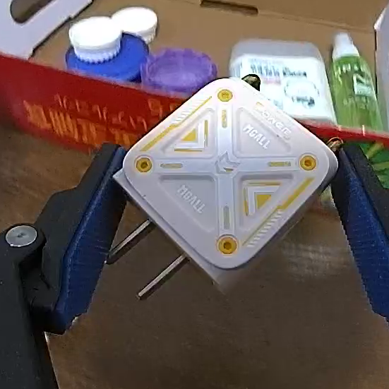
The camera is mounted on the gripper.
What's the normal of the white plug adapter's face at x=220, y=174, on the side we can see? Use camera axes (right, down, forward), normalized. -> (-0.07, -0.30, -0.95)
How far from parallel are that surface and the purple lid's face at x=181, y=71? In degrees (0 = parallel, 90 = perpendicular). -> 17 deg
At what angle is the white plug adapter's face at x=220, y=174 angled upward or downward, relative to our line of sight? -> 20 deg up
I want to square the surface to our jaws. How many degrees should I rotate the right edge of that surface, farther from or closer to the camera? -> 0 deg
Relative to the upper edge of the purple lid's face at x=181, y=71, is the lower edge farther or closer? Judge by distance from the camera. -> closer
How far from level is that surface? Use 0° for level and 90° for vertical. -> 4 deg
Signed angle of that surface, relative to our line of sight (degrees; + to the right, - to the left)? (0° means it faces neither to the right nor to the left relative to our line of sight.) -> -5
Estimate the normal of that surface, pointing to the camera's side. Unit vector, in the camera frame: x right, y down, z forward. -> (-0.05, -0.56, -0.83)
